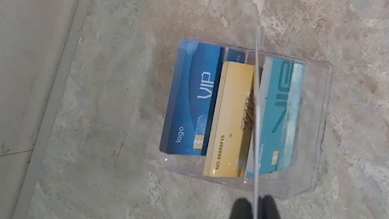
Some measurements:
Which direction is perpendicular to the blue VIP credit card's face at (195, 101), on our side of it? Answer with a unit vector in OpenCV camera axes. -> x=0.35, y=0.21, z=-0.91
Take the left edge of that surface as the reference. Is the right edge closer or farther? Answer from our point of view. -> Farther.
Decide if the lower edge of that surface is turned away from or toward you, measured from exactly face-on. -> Away.
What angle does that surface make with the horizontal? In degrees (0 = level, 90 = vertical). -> 48°.
